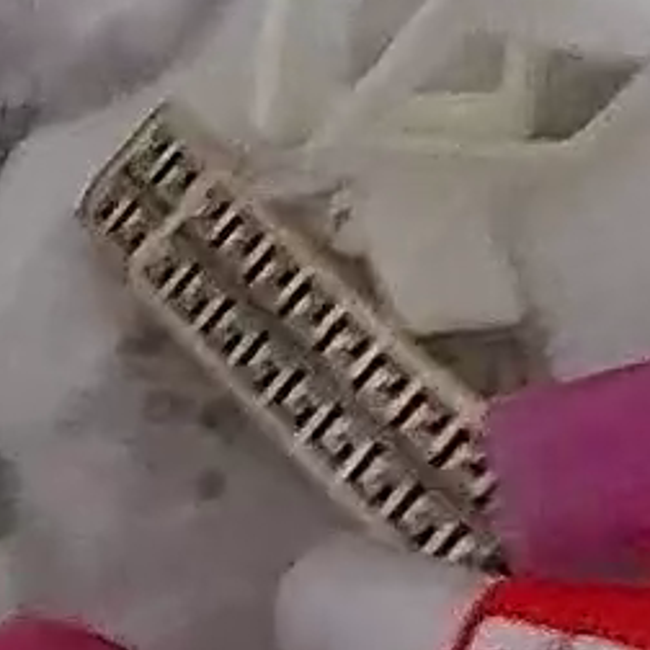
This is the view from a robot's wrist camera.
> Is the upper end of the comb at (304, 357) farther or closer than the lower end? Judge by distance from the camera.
farther
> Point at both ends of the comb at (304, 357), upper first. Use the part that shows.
(118, 145) and (502, 560)
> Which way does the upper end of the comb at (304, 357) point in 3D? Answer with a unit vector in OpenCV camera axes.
(-0.61, -0.60, 0.51)
